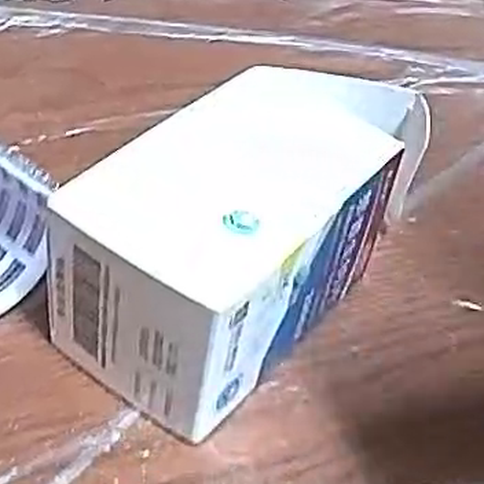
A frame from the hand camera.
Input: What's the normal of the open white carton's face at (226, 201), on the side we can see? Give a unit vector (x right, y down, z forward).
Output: x=0.18, y=-0.70, z=-0.69
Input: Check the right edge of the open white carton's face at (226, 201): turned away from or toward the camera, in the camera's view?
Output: away
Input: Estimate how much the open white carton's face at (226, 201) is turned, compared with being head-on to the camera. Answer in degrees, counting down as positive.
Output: -48
